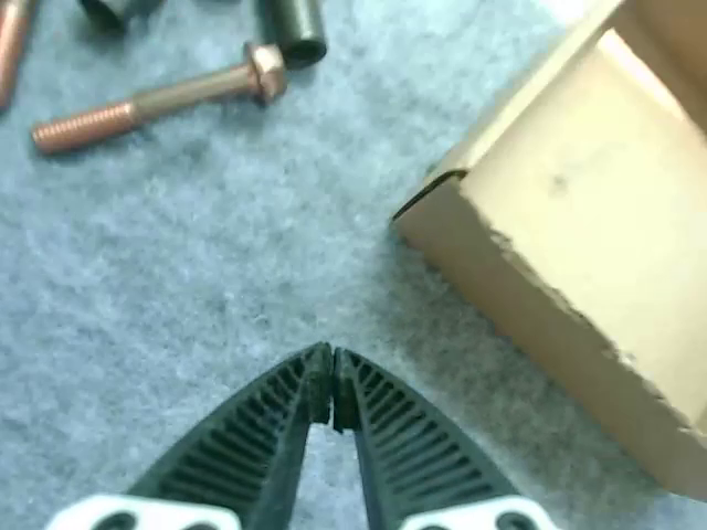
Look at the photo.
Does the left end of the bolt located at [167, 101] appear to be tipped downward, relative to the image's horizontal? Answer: Yes.
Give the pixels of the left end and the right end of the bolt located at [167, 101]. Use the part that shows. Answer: [36, 144] and [284, 64]
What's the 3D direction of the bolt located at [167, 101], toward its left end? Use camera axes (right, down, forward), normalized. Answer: [-0.90, 0.39, -0.21]
